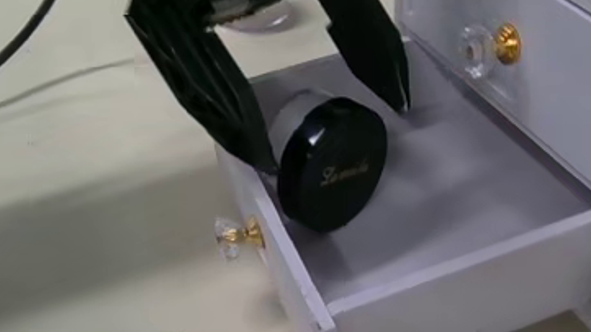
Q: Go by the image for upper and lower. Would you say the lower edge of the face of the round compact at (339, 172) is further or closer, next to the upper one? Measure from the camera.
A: Further.
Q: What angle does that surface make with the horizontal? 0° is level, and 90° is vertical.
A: 89 degrees.
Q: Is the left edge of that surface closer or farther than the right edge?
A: Closer.
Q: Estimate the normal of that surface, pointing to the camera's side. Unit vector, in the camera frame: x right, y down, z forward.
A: (0.65, 0.42, -0.64)
